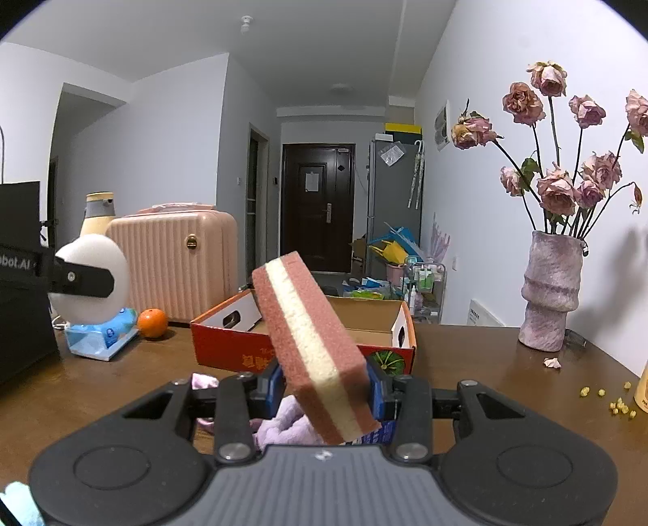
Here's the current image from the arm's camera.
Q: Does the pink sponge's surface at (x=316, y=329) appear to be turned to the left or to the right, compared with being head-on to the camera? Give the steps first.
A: Normal (right, down, forward): [-0.16, -0.83, -0.54]
Result: to the left
